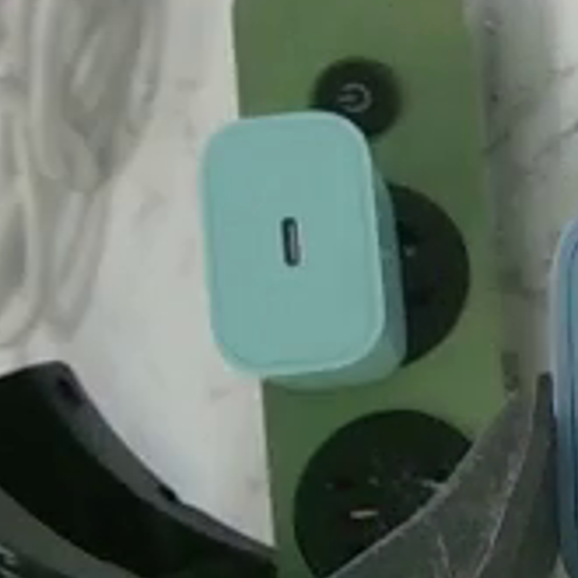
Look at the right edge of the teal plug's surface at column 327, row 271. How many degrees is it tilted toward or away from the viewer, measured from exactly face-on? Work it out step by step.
Normal (right, down, forward): [-0.25, -0.03, -0.97]
Result: 13 degrees toward

